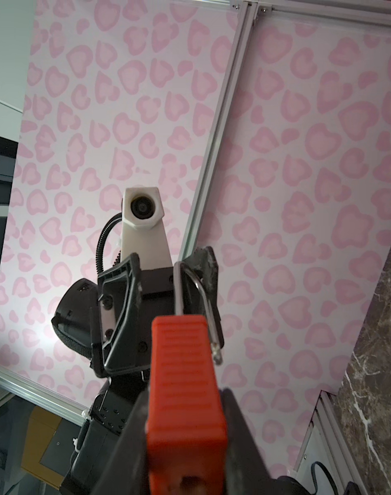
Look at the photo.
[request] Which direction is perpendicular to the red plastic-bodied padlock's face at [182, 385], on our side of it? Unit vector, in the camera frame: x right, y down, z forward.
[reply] [-0.02, -0.90, -0.43]
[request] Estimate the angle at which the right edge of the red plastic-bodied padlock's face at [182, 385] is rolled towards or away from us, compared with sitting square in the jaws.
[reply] 2° towards us
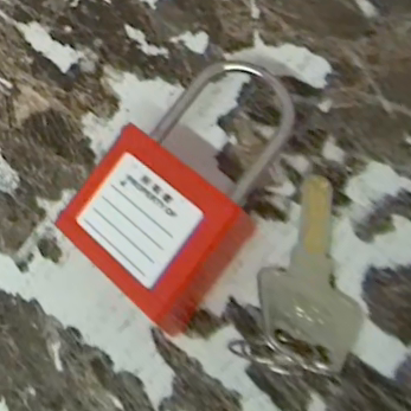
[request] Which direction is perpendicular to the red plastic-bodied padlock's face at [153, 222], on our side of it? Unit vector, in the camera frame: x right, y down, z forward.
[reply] [-0.20, -0.25, -0.95]
